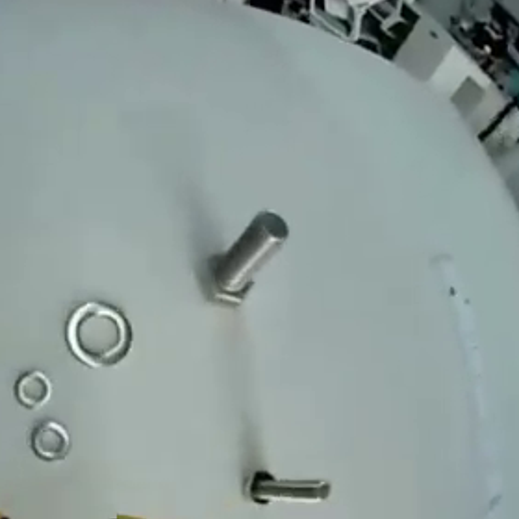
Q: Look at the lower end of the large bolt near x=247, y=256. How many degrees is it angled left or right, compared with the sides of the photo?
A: Left by 37 deg
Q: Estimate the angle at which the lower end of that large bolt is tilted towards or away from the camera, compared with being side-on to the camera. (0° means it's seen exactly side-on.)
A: Away by 48 deg
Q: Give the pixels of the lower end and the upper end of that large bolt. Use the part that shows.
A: x=216, y=297 and x=278, y=214
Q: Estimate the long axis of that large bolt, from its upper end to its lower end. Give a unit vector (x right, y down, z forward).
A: [-0.45, 0.53, 0.72]
